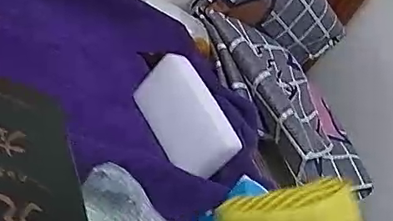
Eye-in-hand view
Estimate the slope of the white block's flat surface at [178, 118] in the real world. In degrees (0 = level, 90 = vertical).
89°
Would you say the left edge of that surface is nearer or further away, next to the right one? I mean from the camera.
further away
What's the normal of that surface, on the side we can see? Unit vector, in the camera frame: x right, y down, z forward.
(-0.48, 0.03, -0.88)
